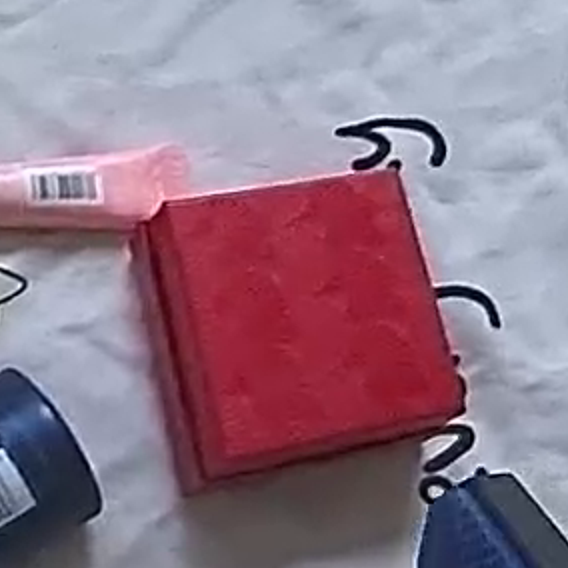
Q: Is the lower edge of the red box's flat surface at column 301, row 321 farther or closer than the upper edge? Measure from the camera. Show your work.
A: Normal (right, down, forward): [0.31, -0.31, -0.90]
Result: closer
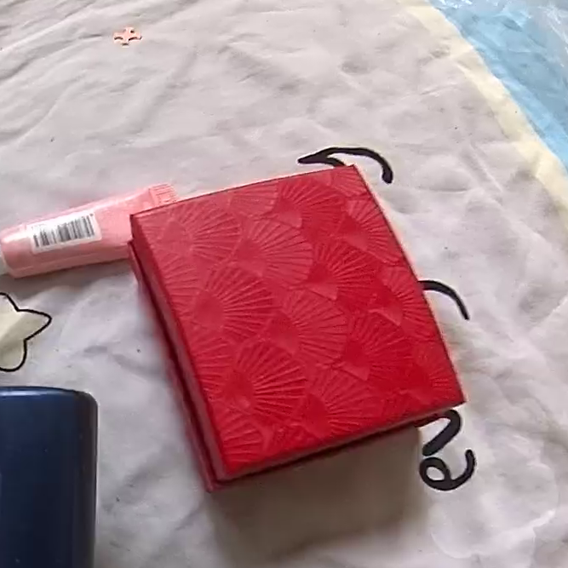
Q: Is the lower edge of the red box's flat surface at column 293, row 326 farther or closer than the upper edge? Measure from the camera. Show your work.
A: Normal (right, down, forward): [0.20, -0.41, -0.89]
Result: closer
